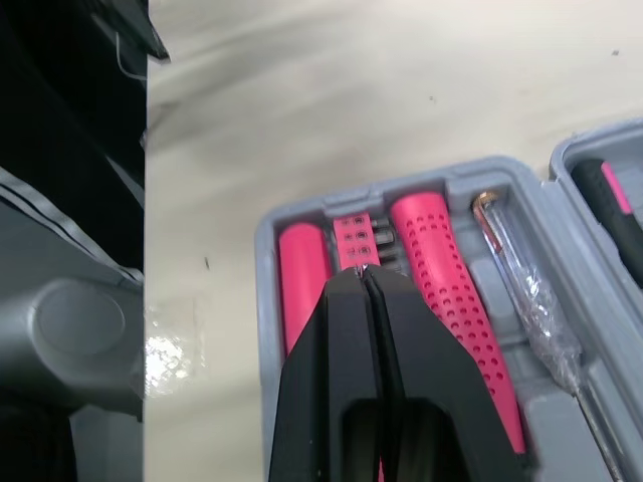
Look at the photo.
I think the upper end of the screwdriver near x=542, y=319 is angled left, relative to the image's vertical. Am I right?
yes
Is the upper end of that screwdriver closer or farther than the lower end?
farther
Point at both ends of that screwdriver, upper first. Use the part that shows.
x=480, y=193 and x=623, y=481
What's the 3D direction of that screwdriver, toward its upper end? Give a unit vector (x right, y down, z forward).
[-0.13, -0.80, 0.58]
